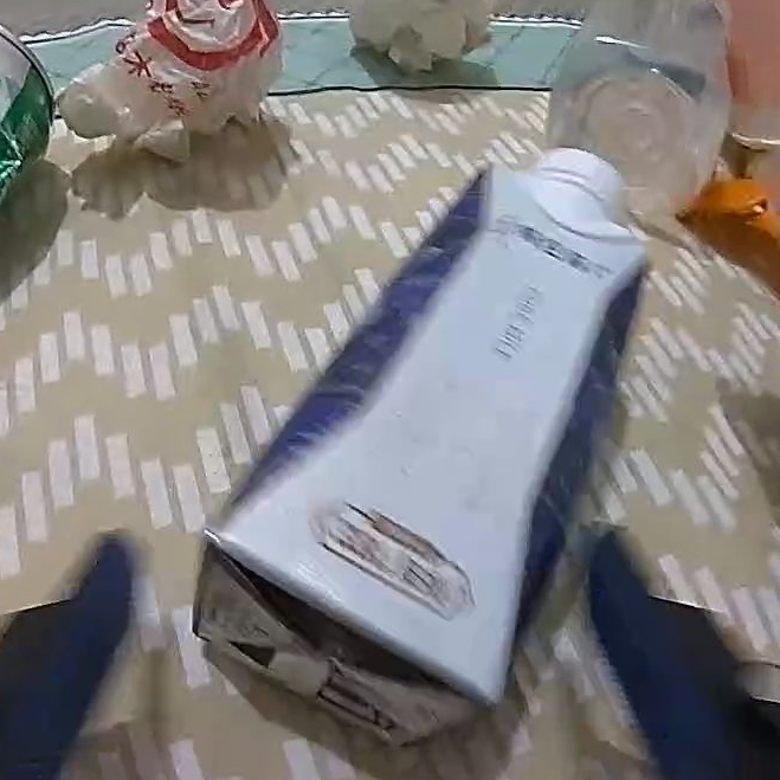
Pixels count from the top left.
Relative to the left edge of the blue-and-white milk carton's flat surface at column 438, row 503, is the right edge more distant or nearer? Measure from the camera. More distant
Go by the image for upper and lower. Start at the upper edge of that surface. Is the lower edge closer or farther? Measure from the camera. Closer
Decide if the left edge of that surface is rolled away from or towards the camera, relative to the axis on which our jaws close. Towards the camera
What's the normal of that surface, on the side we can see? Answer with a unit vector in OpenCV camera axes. [0.20, -0.56, -0.81]
